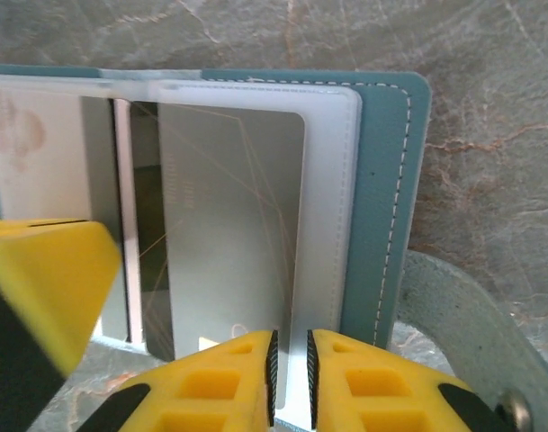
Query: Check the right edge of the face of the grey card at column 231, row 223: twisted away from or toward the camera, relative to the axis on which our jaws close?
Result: Toward the camera
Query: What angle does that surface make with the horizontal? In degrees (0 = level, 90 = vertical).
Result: 4 degrees
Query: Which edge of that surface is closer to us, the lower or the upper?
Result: The upper edge
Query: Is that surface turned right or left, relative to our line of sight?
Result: Left
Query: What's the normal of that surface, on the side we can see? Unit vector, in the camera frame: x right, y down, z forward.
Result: (-0.42, 0.28, -0.87)
